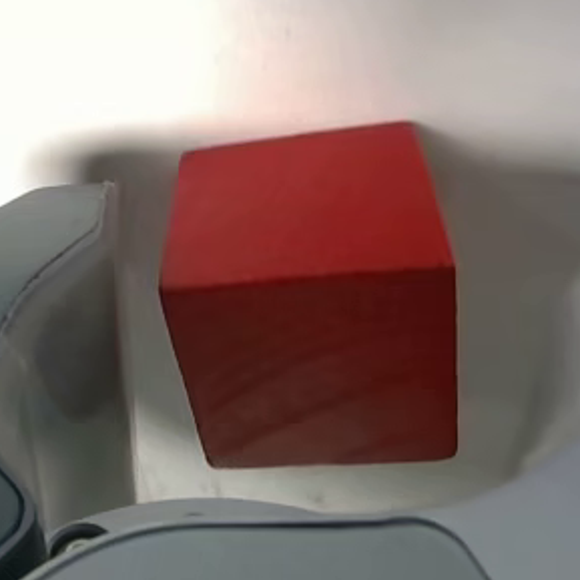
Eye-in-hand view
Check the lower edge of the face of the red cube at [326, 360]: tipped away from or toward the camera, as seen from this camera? Away
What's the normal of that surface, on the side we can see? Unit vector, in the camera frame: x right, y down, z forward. [0.01, 0.58, -0.82]
